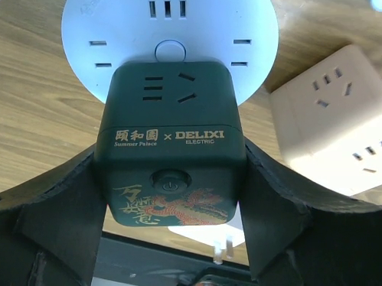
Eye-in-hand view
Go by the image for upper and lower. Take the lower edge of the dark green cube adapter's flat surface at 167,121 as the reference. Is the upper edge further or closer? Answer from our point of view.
Further
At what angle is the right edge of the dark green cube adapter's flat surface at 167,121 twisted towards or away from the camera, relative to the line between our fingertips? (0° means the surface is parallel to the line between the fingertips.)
Towards by 1 degree
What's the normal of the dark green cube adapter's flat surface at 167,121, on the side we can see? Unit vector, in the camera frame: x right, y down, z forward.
(-0.01, -0.58, -0.82)
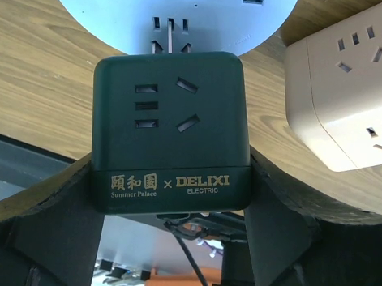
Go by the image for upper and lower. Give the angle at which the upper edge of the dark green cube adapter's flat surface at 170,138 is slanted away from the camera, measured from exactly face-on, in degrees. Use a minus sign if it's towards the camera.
8
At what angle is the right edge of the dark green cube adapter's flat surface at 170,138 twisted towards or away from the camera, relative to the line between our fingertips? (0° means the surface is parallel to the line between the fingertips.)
0 degrees
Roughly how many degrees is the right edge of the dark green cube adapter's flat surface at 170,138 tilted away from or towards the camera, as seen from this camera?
Towards by 4 degrees
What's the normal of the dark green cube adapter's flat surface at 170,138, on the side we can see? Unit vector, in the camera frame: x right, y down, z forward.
(0.00, -0.12, -0.99)
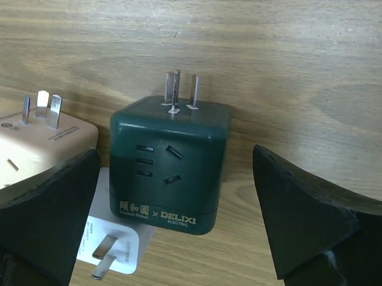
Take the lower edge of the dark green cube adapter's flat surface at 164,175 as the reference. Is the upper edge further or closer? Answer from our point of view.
Closer
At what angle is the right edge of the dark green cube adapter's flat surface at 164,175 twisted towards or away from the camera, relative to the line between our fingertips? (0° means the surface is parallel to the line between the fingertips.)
Towards by 11 degrees
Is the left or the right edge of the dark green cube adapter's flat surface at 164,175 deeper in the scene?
Left
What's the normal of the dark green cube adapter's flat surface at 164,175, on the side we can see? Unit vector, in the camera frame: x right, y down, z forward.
(-0.17, 0.30, -0.94)
